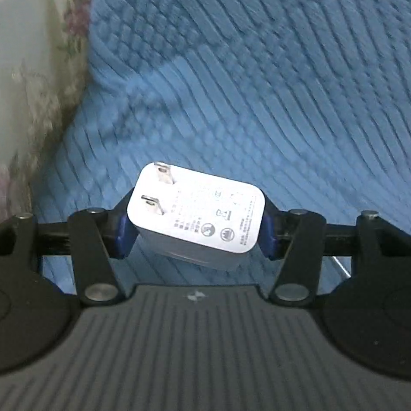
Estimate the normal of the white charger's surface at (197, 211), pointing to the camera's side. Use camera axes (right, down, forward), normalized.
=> x=0.02, y=-0.33, z=-0.95
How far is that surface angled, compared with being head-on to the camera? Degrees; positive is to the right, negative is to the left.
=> 0
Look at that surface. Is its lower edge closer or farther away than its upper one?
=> closer
